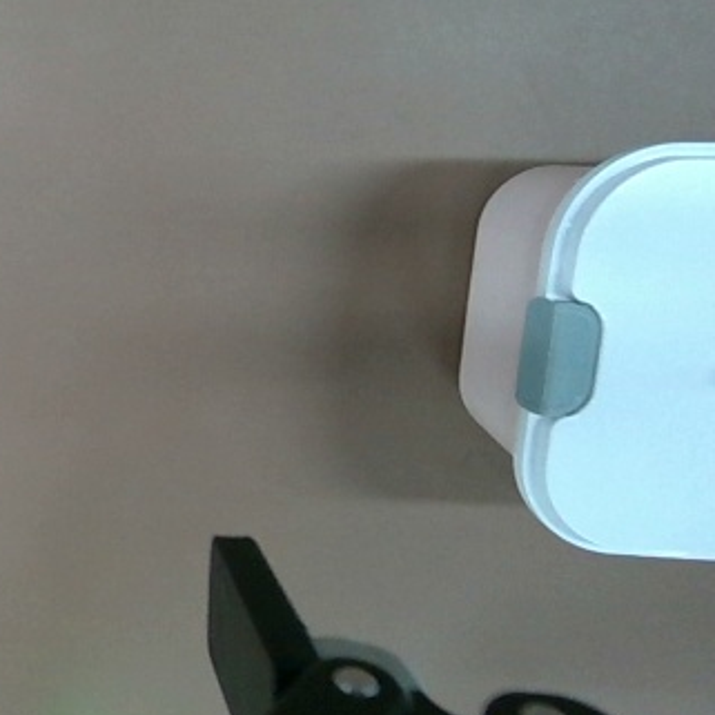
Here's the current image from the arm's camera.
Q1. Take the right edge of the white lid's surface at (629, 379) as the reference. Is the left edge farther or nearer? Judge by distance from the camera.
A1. Nearer.

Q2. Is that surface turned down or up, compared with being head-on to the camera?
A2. Down.

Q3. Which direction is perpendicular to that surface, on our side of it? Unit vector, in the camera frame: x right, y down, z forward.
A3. [0.36, 0.29, -0.89]

